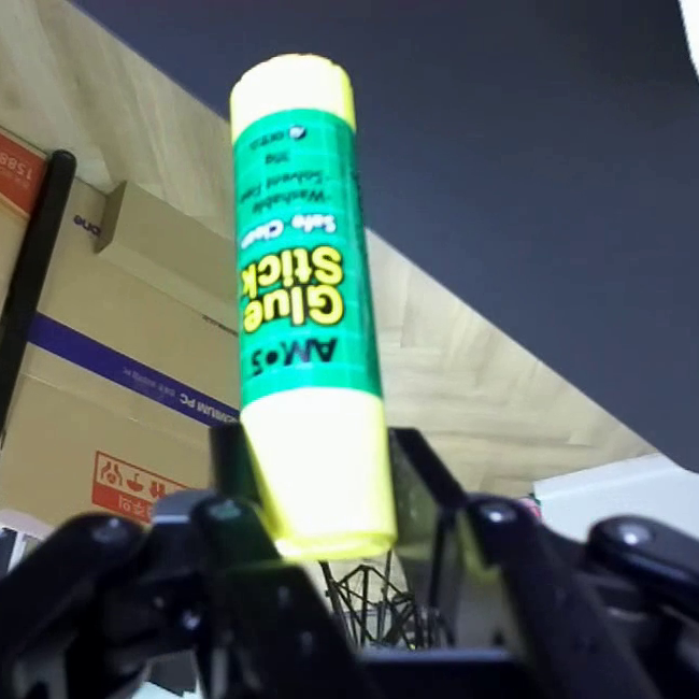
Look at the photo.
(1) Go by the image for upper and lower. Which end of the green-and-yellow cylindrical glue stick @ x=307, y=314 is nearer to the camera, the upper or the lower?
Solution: the lower end
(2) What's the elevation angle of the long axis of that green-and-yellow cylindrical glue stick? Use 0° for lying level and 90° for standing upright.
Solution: 77 degrees
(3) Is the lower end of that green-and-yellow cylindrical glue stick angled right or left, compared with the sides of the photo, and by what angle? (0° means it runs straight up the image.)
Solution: 6 degrees right
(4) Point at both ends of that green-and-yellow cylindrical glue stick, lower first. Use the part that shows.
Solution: x=333, y=558 and x=279, y=56
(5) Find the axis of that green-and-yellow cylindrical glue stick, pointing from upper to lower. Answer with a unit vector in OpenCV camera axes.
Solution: x=0.12, y=0.92, z=-0.38
